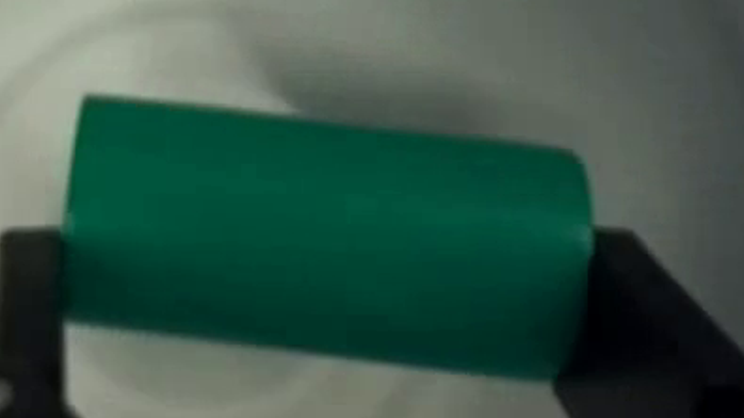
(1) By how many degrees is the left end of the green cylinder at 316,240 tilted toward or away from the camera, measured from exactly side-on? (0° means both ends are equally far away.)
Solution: Toward the camera by 4 deg.
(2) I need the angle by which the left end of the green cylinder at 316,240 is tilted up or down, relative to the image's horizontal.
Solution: Up by 8 deg.
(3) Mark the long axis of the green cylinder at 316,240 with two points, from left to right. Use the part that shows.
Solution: 63,204 and 587,279
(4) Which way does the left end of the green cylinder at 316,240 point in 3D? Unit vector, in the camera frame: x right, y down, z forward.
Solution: (-0.99, -0.14, -0.10)
